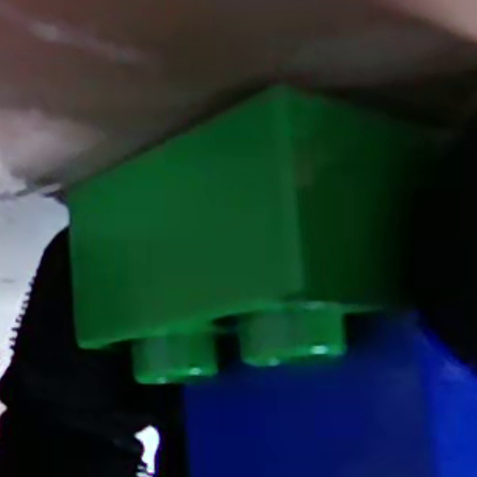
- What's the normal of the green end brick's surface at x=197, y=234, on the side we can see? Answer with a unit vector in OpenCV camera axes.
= x=-0.65, y=-0.06, z=-0.76
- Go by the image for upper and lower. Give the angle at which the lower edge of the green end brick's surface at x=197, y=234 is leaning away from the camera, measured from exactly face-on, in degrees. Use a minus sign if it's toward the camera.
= -5
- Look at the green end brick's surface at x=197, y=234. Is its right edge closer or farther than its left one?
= Closer
